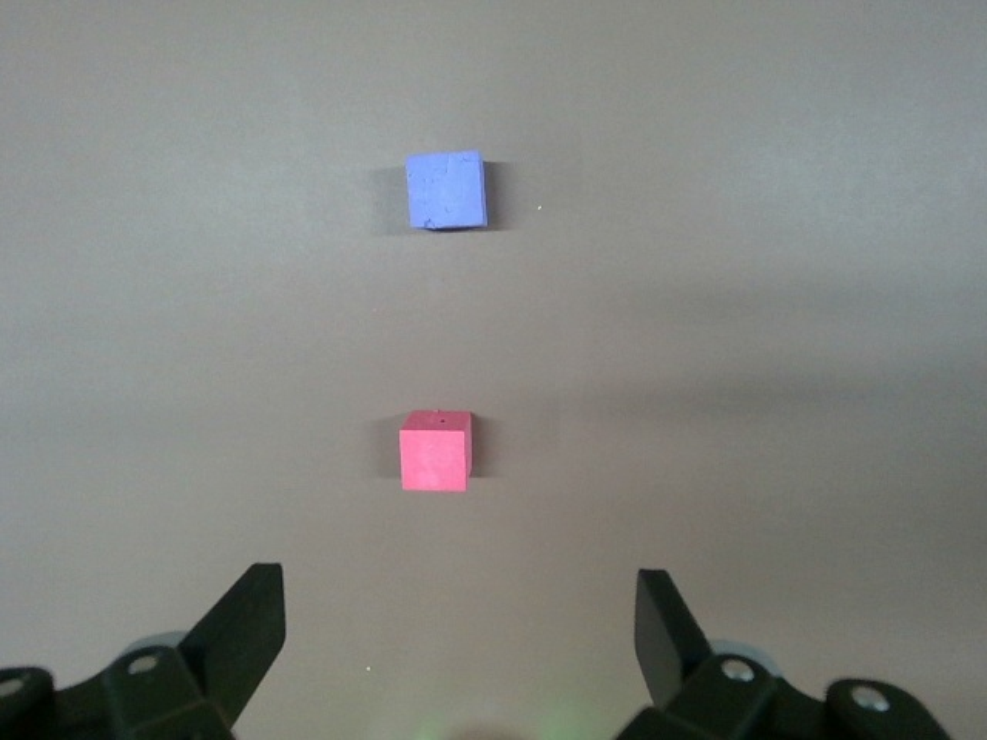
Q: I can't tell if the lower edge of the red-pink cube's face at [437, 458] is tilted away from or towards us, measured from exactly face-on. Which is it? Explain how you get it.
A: Normal (right, down, forward): [-0.09, 0.20, -0.97]
Result: away
